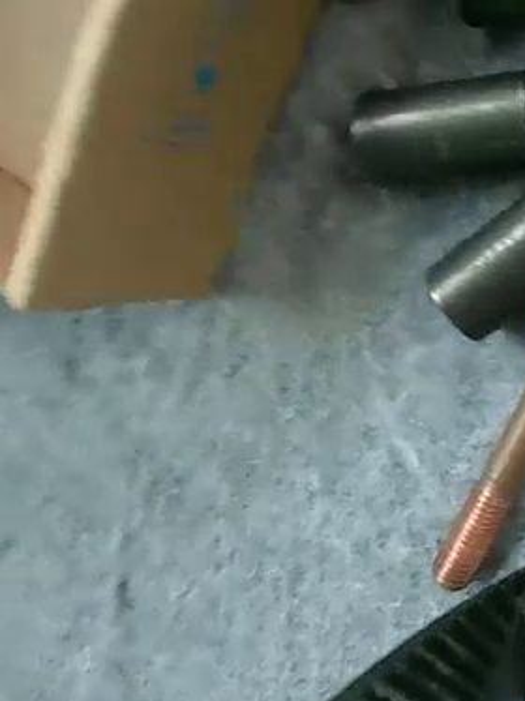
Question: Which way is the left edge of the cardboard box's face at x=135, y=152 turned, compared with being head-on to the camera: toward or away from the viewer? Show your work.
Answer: Normal (right, down, forward): x=0.78, y=0.45, z=-0.44
Result: toward

